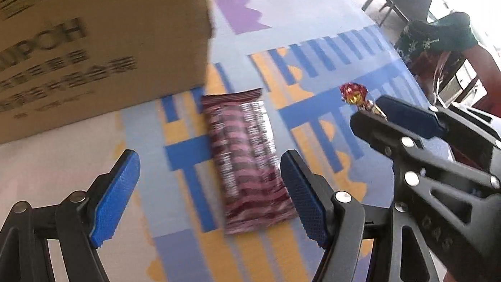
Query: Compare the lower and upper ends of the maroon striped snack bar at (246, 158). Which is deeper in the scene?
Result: Upper.
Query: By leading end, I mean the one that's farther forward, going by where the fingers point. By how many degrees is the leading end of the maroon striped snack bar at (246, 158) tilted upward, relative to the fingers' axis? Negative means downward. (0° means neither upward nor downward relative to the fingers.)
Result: 45
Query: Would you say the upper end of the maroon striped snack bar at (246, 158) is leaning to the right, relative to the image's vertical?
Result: No.
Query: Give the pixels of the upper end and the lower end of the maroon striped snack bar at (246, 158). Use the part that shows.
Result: (228, 88) and (262, 228)
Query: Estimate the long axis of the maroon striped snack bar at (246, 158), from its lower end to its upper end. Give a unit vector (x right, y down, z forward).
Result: (-0.25, -0.93, 0.26)
